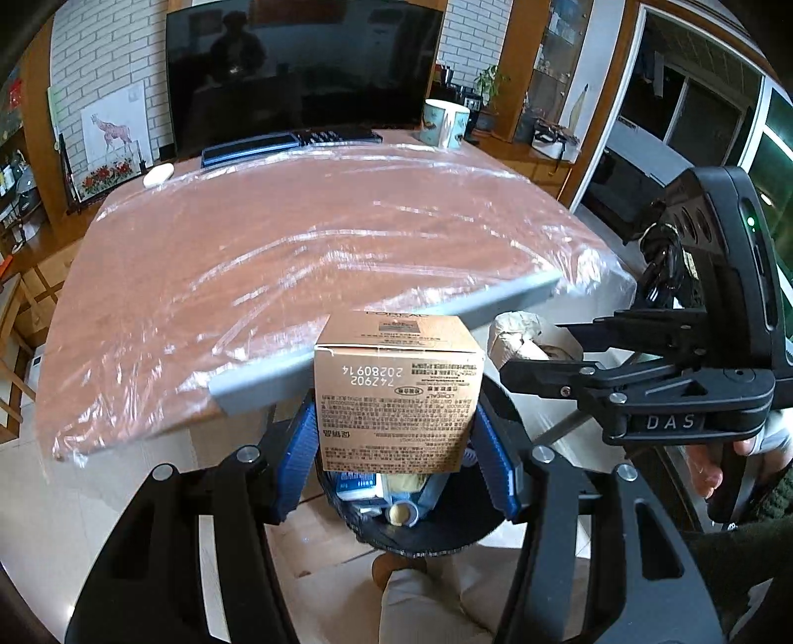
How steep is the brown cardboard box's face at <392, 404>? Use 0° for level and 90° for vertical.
56°
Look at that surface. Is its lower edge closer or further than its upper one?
further
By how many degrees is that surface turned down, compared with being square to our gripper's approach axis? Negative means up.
1
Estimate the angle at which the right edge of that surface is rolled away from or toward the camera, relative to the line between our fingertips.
1° toward
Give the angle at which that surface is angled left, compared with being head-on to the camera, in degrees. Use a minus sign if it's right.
0
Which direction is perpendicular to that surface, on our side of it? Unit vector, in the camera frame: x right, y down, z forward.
(0.01, 0.28, -0.96)
